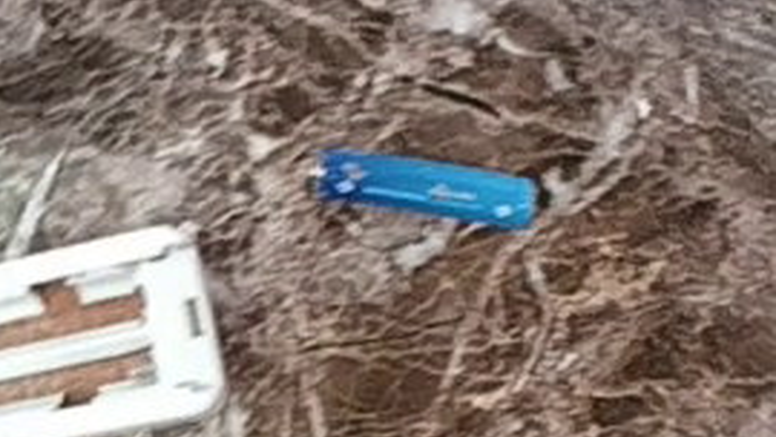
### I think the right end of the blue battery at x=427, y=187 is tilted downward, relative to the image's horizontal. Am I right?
yes

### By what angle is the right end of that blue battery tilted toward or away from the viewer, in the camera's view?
6° away

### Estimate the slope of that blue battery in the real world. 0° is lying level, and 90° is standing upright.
0°

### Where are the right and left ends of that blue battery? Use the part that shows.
x=536, y=207 and x=318, y=171

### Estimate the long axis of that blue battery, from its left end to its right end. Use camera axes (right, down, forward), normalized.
[0.99, 0.12, 0.07]

